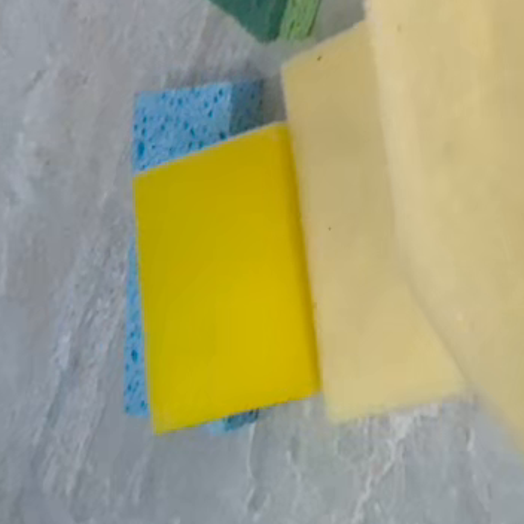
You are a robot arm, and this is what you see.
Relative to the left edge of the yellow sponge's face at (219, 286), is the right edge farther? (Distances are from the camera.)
no
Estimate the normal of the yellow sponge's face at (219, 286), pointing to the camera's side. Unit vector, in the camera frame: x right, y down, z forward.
[-0.66, 0.10, -0.75]
